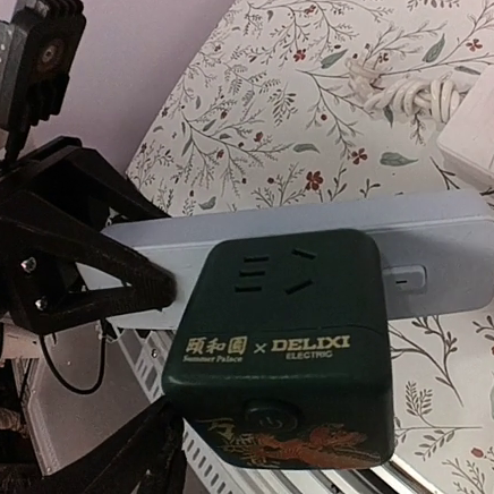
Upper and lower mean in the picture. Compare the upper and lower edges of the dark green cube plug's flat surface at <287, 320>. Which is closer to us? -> lower
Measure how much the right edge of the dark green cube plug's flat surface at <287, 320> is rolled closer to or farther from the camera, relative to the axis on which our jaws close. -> closer by 6 degrees
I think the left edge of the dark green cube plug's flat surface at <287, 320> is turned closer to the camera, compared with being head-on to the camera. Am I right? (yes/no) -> no
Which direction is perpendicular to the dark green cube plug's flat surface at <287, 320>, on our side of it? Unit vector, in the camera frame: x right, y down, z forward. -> [-0.25, -0.79, -0.56]
